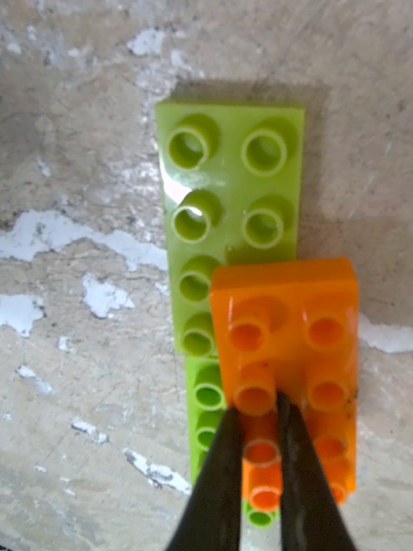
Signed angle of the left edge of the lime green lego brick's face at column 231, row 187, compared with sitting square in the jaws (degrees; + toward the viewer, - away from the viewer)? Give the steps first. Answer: Normal (right, down, forward): (-0.18, 0.51, -0.84)
Line between the fingertips: (0.99, 0.02, -0.13)
Result: -3
